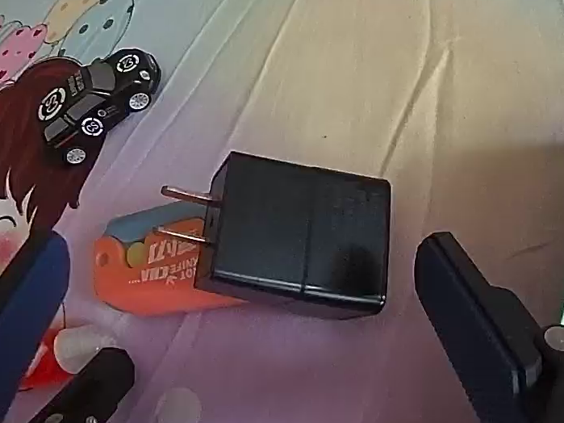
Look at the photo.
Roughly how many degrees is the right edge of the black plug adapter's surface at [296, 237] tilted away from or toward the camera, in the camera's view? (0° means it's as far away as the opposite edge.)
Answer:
17 degrees away
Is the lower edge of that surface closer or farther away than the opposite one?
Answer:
closer
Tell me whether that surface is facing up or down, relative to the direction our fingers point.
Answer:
up
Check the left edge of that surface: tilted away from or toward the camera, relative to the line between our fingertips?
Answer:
toward
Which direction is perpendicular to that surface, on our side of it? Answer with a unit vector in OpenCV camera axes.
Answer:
[0.27, -0.25, -0.93]
